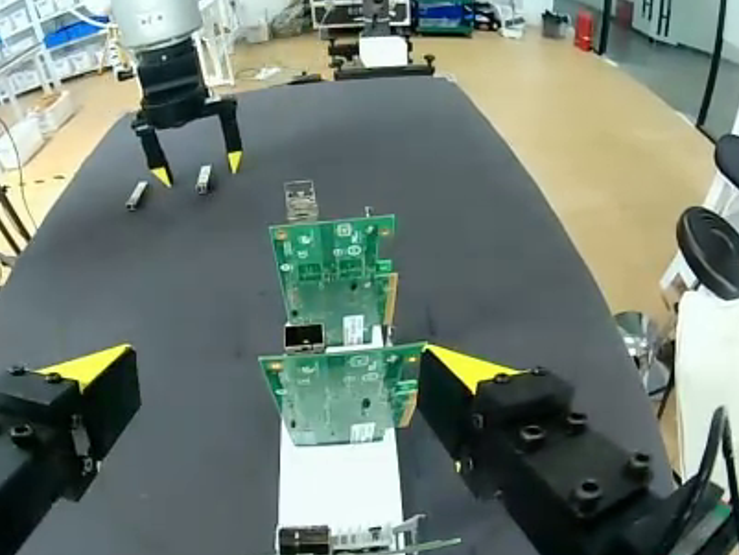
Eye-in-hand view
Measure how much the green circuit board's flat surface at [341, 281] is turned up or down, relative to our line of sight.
down by 52 degrees
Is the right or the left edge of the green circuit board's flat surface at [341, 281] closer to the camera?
left
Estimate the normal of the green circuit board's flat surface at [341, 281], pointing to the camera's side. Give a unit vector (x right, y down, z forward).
(0.18, 0.78, -0.60)
